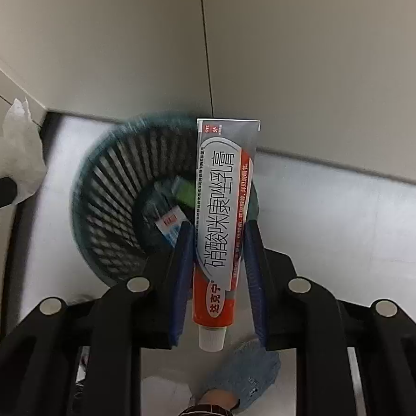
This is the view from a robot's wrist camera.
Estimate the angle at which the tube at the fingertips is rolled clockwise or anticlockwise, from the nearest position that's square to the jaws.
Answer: clockwise by 5 degrees
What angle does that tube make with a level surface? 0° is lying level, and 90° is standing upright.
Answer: 8 degrees
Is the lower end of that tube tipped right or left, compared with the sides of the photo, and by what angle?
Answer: left by 5 degrees
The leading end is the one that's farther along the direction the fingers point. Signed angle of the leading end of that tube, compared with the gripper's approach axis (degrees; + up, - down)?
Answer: 69
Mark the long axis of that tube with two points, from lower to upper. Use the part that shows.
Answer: (209, 351) and (229, 118)
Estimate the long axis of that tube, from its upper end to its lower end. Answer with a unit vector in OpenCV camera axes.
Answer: (-0.08, 0.99, 0.07)
